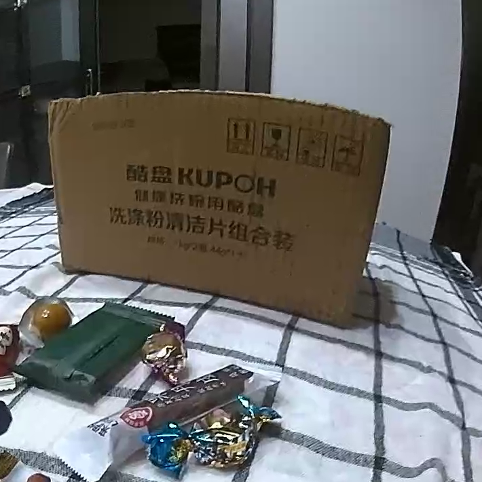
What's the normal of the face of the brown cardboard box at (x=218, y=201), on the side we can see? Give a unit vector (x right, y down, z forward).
x=-0.27, y=0.29, z=-0.92

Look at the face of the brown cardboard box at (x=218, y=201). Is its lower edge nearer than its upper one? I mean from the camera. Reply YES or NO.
NO

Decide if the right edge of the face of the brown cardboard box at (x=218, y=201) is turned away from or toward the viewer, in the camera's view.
toward the viewer

